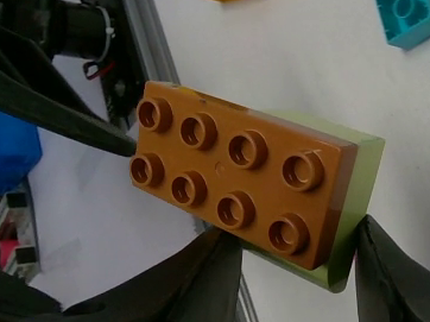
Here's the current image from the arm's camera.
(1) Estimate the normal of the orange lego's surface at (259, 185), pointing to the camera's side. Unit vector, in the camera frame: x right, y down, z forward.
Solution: [-0.64, 0.05, -0.77]
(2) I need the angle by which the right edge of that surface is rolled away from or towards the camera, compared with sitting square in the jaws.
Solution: 27° towards
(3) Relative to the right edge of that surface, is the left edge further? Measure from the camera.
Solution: yes
